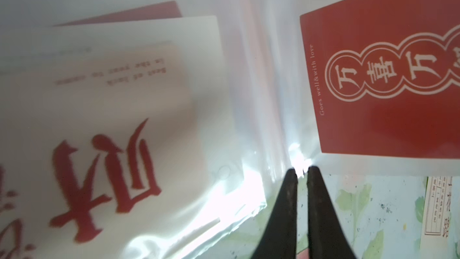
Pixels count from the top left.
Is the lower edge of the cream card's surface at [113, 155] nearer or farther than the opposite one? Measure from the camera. farther
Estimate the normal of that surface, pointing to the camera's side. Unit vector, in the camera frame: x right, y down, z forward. x=0.33, y=0.21, z=-0.92
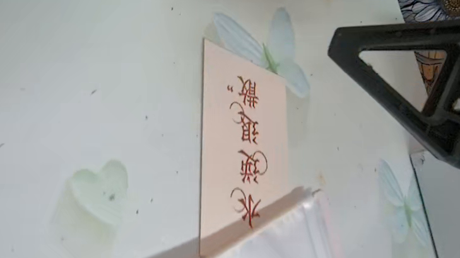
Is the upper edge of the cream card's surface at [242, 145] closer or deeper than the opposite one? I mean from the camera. deeper
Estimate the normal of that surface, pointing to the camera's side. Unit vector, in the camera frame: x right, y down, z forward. x=0.68, y=-0.25, z=-0.69
